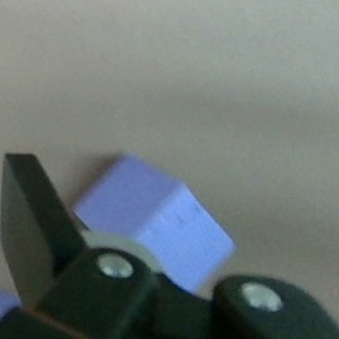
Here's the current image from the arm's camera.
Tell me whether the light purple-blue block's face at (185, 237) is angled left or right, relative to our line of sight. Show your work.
Normal (right, down, forward): x=0.60, y=0.36, z=-0.72
Result: Right.
